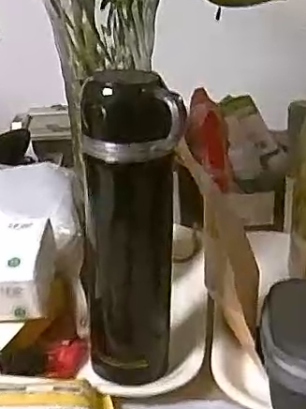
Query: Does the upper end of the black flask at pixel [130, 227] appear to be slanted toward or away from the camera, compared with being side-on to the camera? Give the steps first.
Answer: Ends: upper [128, 70]; lower [127, 385]
Axis, lower to upper (right, down, forward): x=0.03, y=-0.91, z=-0.40
Result: Toward.
